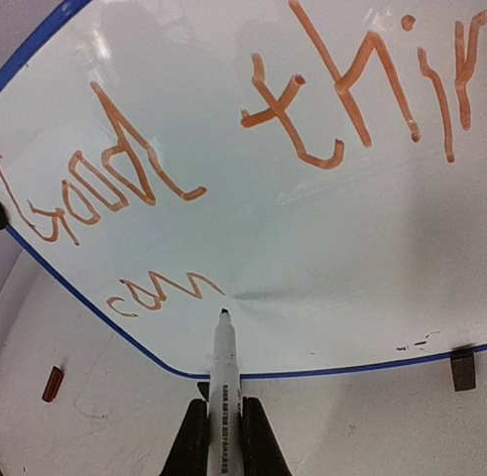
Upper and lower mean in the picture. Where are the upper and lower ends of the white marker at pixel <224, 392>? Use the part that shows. <224, 309> and <225, 475>
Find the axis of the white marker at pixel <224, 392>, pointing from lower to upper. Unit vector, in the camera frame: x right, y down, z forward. x=-0.05, y=-0.31, z=0.95
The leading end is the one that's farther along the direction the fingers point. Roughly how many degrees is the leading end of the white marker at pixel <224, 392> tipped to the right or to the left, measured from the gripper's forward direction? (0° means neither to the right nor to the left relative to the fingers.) 0°
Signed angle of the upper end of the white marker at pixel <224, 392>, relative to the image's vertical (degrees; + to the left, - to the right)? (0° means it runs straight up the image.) 0
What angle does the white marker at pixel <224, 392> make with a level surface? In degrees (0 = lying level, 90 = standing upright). 32°
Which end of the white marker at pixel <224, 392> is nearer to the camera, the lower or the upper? the lower end
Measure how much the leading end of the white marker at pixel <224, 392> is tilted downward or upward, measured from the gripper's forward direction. 8° downward
